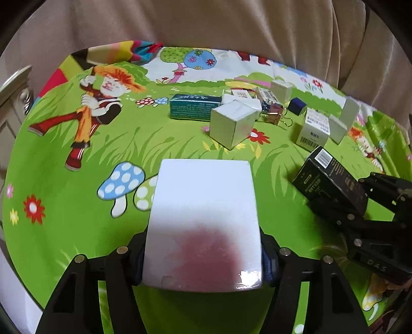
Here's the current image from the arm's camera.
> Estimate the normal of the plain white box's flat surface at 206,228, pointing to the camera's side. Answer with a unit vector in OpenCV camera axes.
(0.01, -0.63, -0.78)
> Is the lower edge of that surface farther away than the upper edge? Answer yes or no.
no
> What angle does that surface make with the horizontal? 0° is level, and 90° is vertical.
3°
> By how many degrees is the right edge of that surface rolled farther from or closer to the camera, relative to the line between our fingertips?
1° closer
